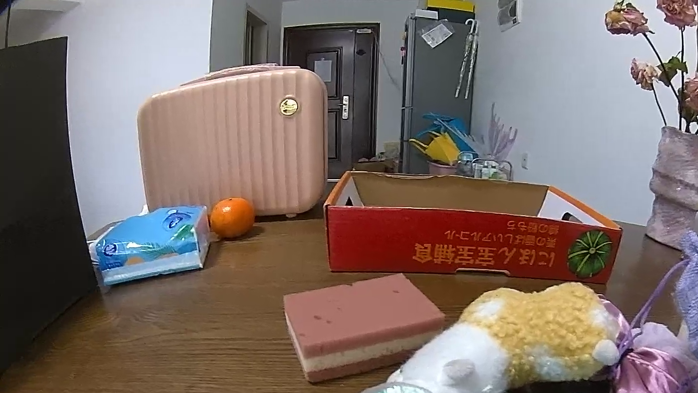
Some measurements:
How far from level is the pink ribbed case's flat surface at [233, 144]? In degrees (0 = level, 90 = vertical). 89°.
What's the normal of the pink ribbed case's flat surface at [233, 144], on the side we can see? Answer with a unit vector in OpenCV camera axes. (-0.01, 0.22, -0.98)
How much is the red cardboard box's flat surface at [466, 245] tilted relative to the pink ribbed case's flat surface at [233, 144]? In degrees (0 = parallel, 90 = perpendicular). 6°.
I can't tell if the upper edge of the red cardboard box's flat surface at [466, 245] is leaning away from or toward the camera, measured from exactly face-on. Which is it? Toward.
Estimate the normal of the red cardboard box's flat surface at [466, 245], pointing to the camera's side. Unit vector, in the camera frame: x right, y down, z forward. (-0.09, 0.27, -0.96)
